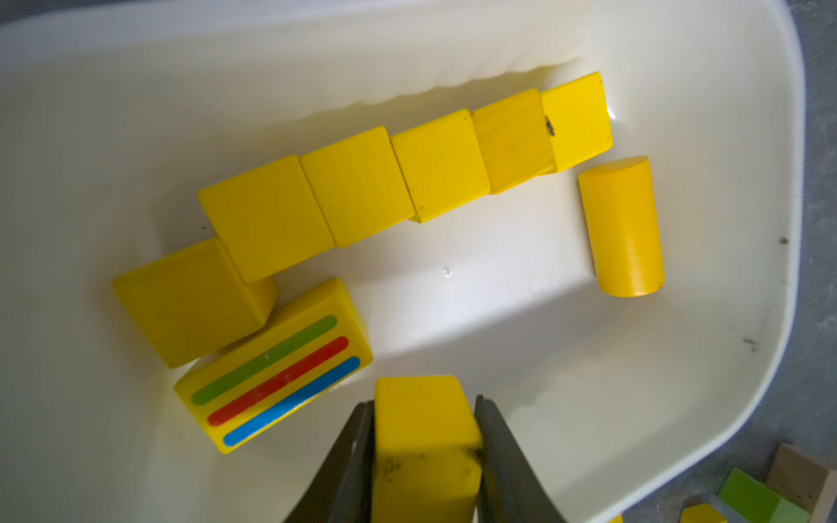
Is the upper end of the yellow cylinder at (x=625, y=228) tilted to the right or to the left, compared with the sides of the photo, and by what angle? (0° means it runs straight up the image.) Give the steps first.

Ends: upper (x=616, y=160); lower (x=634, y=296)
Result: Left by 7°.

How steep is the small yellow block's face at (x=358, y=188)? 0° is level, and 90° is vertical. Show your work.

Normal (right, down, forward): [0.25, 0.18, -0.95]
Up: [0.28, 0.19, -0.94]
Result: 2°.

